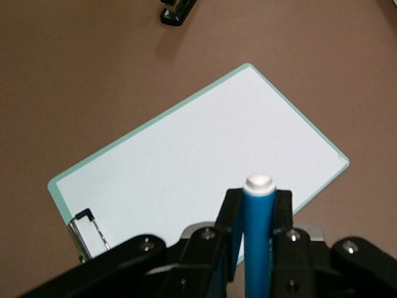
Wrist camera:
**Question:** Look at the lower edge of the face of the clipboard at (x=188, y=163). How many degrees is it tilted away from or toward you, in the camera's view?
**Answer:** toward by 25 deg

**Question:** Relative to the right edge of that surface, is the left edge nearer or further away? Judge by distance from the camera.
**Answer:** further away

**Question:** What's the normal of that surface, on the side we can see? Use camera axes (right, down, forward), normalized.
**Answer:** (-0.15, -0.45, -0.88)

